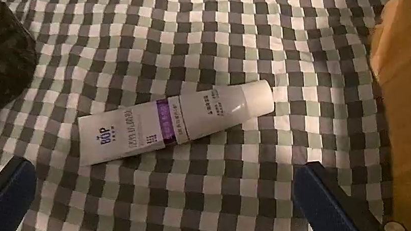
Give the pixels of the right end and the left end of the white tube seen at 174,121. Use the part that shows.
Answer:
272,93 and 75,145
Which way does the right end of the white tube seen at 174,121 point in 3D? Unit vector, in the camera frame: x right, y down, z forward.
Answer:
(0.96, -0.26, -0.05)
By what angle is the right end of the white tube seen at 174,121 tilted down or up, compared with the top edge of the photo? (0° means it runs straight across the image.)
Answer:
15° up.
